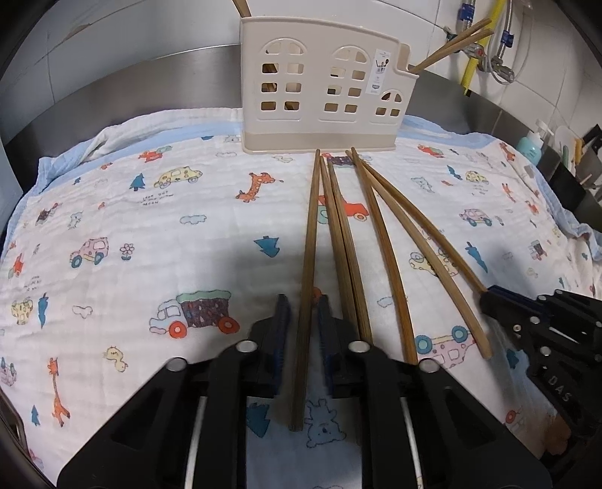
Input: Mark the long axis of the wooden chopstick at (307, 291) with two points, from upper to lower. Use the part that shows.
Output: (316, 149) and (295, 431)
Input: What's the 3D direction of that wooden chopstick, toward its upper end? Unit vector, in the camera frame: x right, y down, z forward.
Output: x=0.08, y=-0.79, z=0.61
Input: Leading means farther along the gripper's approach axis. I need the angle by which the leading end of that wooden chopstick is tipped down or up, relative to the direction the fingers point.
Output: Up by 36°.
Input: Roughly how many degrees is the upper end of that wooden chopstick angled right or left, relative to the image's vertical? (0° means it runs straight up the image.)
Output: Right by 4°.
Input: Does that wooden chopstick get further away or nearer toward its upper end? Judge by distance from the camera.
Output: Further away.
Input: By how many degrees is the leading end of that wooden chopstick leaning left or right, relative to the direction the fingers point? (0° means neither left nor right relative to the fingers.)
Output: Right by 6°.
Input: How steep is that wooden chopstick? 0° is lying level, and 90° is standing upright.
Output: 0°.
